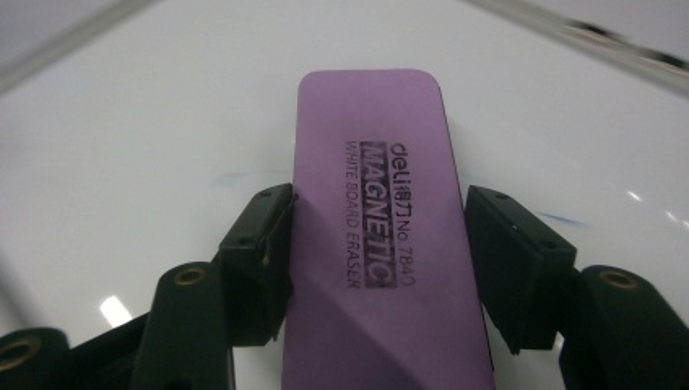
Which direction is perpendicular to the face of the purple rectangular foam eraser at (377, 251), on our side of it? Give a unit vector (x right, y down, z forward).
[-0.02, -0.44, -0.90]
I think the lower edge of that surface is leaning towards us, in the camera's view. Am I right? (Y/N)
Y
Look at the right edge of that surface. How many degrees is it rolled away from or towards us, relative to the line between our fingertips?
2 deg towards us.
